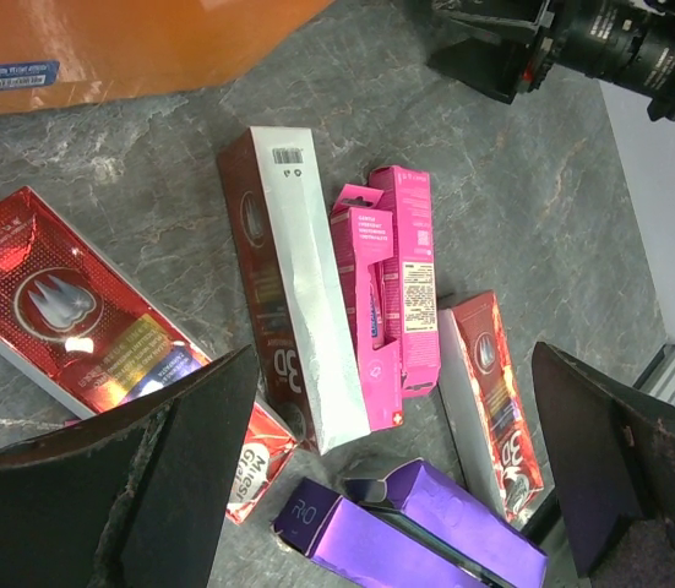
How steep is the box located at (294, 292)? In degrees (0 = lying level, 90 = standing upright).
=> 1 degree
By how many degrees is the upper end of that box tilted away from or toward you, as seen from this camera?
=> 1 degree toward me
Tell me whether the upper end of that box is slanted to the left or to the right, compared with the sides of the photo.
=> To the left
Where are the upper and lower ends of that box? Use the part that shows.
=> (263, 126) and (326, 452)
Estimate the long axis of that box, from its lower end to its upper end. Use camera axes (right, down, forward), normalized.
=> [-0.18, -0.98, -0.04]
